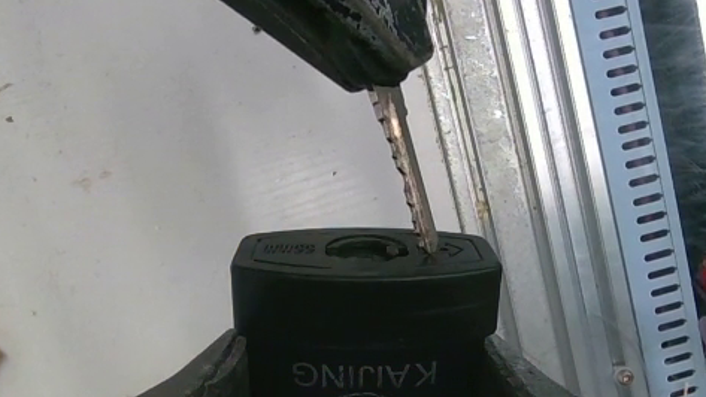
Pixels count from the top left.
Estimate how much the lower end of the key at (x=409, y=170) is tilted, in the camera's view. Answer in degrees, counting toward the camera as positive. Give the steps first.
Ends: lower (x=433, y=253); upper (x=384, y=84)
Axis, upper to lower (right, down, forward): x=0.31, y=0.93, z=0.19
Result: -11
